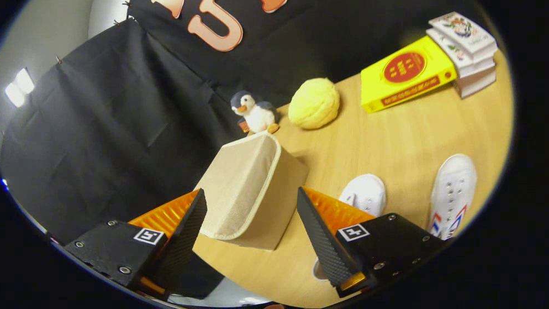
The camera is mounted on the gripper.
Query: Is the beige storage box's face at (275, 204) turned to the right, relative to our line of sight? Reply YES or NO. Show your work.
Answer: Normal (right, down, forward): (0.75, -0.11, -0.66)
Result: YES
